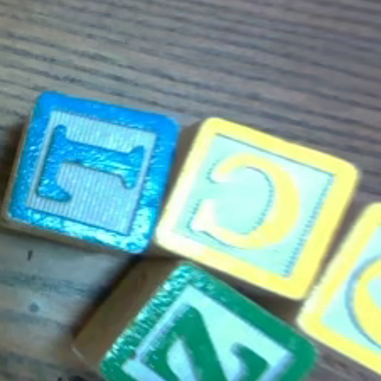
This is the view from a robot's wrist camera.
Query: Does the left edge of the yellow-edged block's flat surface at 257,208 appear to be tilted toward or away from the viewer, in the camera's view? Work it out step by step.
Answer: Normal (right, down, forward): x=0.33, y=-0.11, z=-0.94
Result: toward the viewer
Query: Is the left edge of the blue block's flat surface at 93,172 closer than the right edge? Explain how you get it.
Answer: Normal (right, down, forward): x=0.33, y=-0.10, z=-0.94
Result: yes
